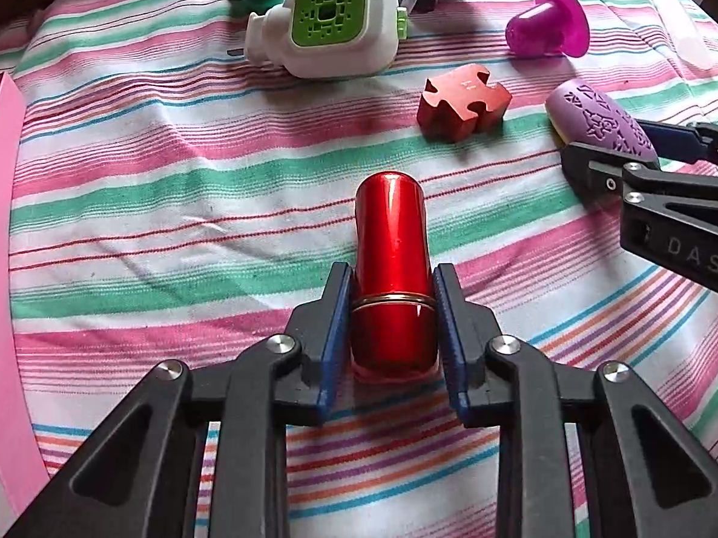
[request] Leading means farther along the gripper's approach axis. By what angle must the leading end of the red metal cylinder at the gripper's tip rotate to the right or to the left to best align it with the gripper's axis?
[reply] 0°
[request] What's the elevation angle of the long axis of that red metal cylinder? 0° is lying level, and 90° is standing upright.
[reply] 3°
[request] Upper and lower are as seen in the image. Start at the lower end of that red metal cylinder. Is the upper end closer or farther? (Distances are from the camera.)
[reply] farther
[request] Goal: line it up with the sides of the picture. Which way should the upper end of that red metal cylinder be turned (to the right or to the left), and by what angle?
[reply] turn it right by 1°
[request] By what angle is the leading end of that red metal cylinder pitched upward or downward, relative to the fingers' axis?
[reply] up by 36°
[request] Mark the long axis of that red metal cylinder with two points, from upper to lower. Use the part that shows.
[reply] (392, 170) and (395, 382)
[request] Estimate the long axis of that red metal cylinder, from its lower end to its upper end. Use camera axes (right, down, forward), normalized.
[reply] x=0.04, y=-0.91, z=0.41
